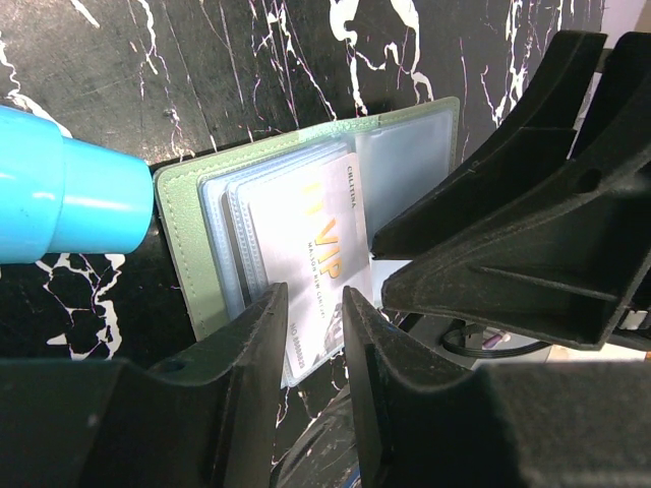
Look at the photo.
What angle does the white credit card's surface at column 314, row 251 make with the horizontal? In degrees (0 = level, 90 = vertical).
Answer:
3 degrees
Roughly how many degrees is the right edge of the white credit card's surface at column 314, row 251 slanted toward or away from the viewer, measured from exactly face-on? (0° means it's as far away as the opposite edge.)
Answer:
45 degrees away from the viewer
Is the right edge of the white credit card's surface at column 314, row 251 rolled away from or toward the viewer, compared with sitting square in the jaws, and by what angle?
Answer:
43 degrees away from the viewer
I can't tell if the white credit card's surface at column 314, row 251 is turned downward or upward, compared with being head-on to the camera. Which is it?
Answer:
Downward
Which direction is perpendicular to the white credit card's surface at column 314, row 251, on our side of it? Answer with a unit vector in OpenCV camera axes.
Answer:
[0.70, 0.24, -0.67]
